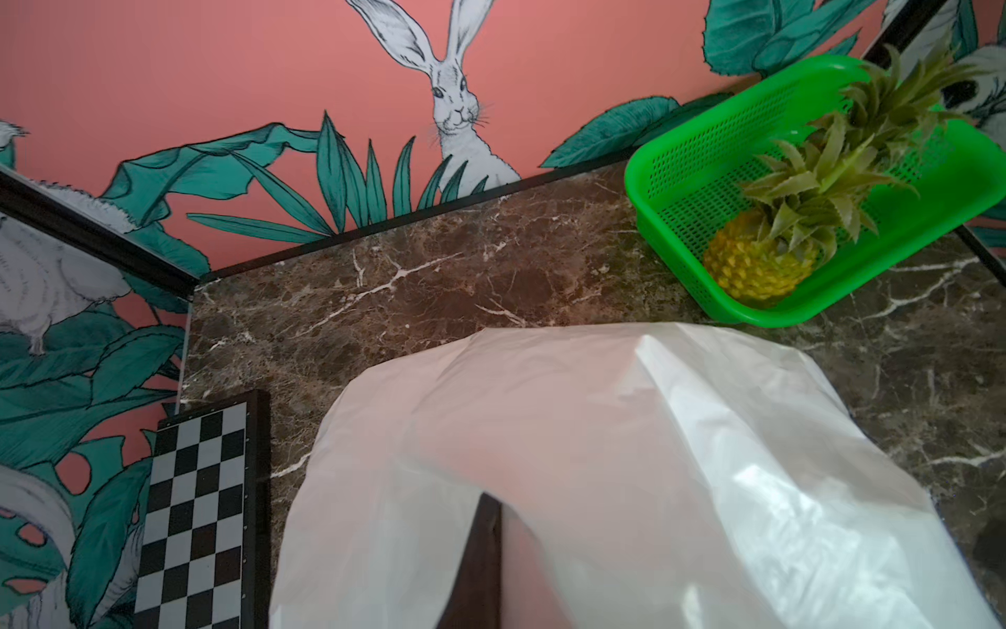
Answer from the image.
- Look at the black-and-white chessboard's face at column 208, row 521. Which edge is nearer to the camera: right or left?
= The right edge.
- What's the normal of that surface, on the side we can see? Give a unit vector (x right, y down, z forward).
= (-0.08, -0.38, -0.92)
